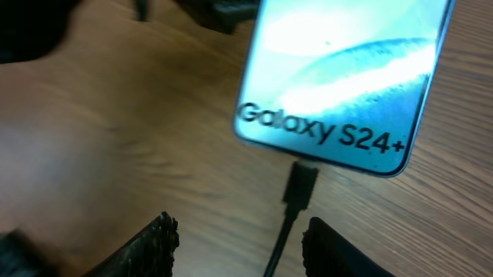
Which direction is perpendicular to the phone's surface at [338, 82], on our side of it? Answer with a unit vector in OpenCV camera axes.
[-0.27, -0.02, -0.96]
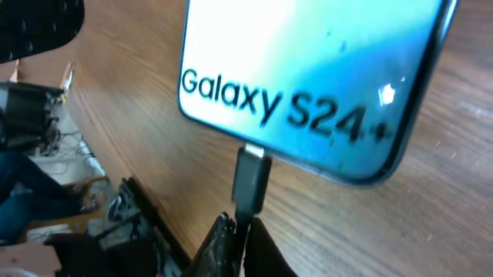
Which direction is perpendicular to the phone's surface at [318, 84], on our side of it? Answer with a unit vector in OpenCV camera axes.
[-0.56, 0.07, -0.82]
